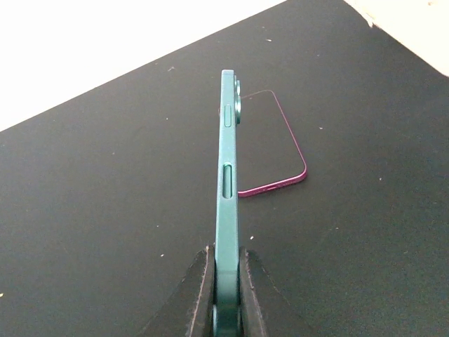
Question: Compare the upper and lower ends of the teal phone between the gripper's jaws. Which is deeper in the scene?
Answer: Upper

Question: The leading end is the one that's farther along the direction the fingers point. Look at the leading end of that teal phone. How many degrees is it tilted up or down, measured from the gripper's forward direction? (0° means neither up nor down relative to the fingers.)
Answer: 22° up

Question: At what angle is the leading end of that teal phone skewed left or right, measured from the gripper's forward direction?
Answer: 1° right

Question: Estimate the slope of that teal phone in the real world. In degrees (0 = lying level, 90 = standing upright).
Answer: 1°

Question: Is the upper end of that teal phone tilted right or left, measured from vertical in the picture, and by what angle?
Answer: 1° right

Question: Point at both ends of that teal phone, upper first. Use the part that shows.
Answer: x=230, y=70 and x=224, y=335

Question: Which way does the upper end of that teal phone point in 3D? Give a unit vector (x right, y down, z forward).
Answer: [0.02, -0.73, 0.68]

